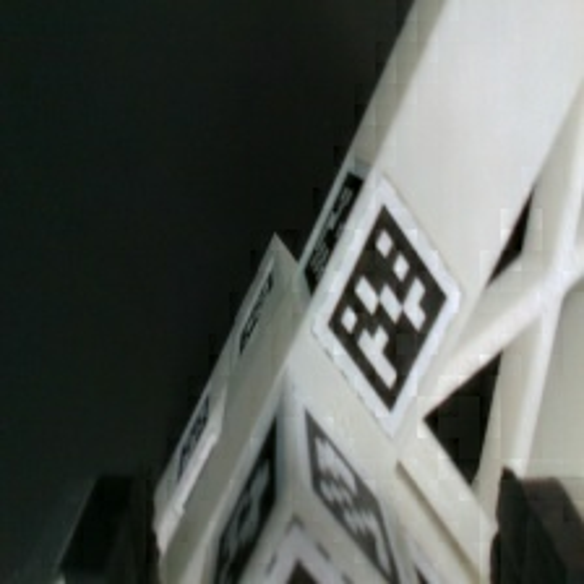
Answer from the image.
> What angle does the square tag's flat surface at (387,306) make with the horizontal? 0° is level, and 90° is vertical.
1 deg
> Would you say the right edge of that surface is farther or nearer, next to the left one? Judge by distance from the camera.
farther
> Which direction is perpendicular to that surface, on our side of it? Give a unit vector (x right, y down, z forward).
x=0.08, y=0.20, z=-0.98
